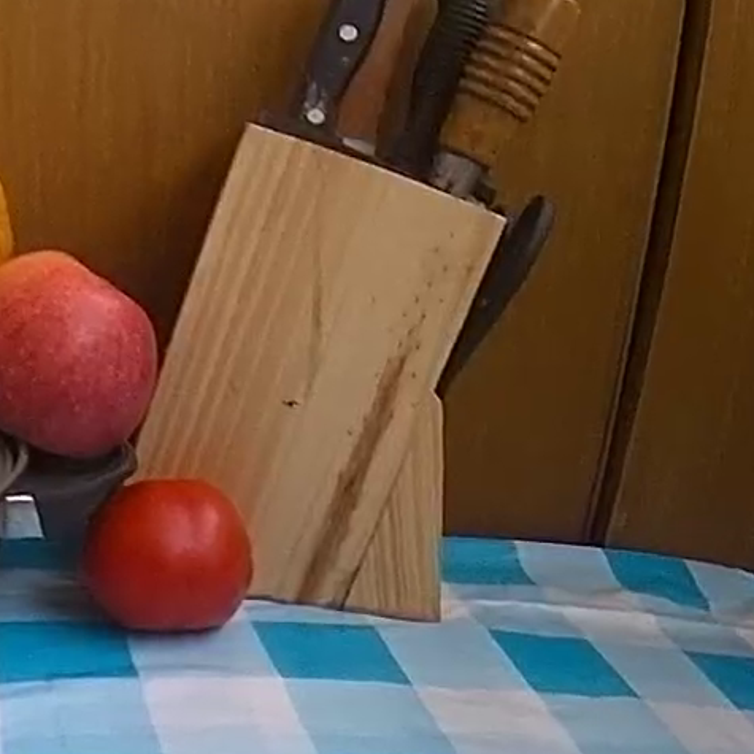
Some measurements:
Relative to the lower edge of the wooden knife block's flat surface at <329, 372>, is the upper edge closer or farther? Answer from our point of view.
Closer
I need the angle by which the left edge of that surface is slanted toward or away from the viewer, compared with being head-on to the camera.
4° toward the viewer
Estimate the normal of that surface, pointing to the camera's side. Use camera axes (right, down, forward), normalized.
[0.11, 0.21, -0.97]
